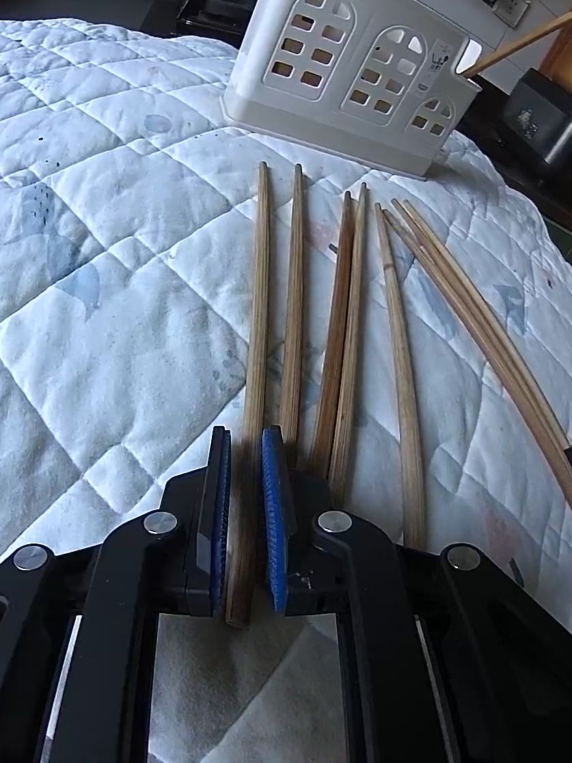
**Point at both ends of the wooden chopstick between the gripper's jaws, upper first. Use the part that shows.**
(267, 162) and (237, 626)

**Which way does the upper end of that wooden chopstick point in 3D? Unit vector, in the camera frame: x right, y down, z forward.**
[0.01, -0.84, 0.54]

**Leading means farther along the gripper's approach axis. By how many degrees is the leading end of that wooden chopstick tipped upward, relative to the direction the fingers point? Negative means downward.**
36

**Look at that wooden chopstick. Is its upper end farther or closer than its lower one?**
Farther

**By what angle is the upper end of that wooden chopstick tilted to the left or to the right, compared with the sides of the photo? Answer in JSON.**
{"direction": "right", "degrees": 4}

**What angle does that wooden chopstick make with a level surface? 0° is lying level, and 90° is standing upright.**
1°

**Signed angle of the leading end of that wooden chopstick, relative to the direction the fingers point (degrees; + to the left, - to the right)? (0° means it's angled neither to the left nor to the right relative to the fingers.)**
-5

